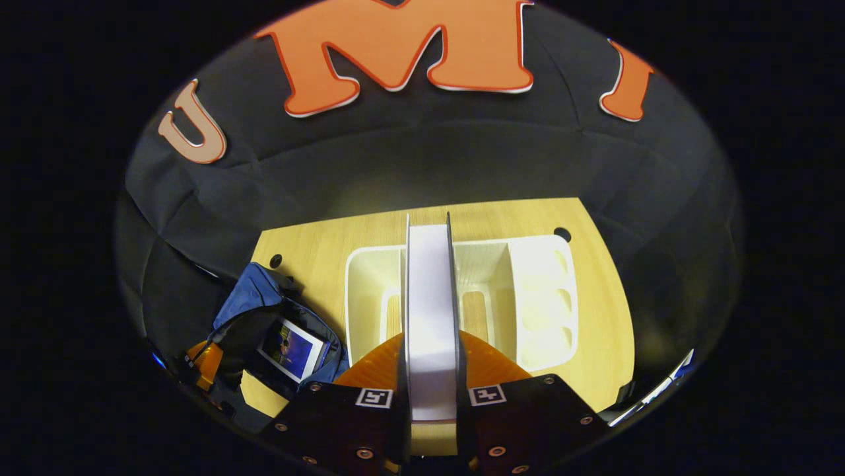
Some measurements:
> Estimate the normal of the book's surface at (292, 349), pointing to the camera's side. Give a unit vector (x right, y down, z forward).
x=-0.02, y=-0.45, z=-0.89
